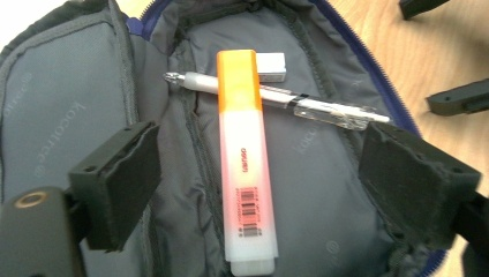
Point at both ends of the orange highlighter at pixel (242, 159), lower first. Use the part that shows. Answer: (250, 275) and (235, 50)
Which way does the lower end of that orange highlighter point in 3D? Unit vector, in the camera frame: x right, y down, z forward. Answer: (0.07, 0.95, -0.31)
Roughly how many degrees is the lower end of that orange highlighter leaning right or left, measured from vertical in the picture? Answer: 4° right
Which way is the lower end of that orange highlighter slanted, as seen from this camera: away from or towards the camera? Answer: towards the camera
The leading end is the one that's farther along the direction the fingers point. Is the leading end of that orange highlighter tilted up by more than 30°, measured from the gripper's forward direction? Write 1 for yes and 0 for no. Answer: 1
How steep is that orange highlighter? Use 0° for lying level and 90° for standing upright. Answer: 7°
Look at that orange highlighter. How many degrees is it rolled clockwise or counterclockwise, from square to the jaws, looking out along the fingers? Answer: 5° counterclockwise
